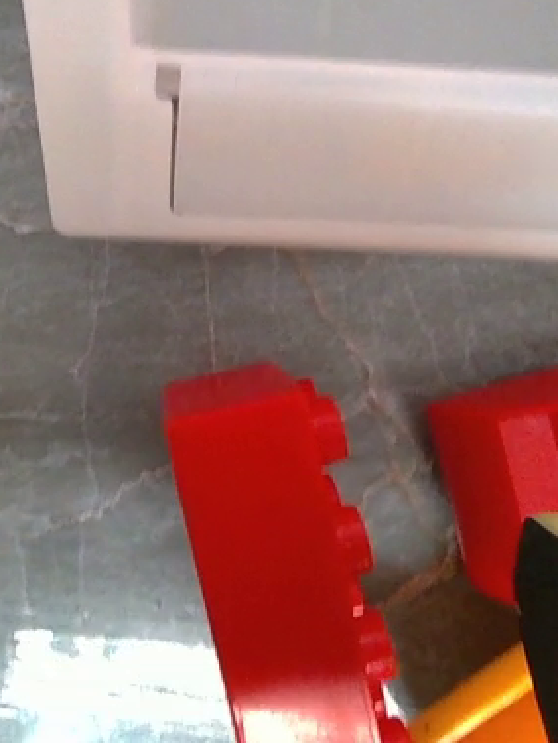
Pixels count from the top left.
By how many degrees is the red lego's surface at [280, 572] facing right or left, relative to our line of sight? Right by 8 degrees.
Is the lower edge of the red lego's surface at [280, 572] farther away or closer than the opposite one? Farther away.
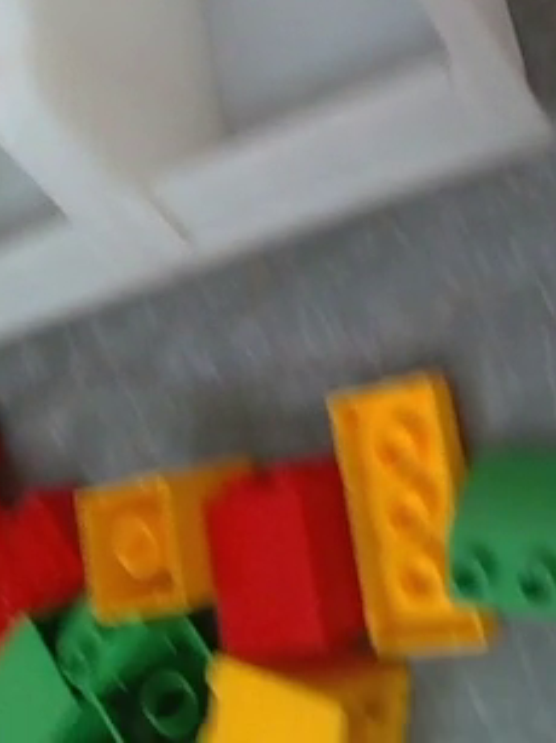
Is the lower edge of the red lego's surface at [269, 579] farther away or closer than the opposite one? Farther away.
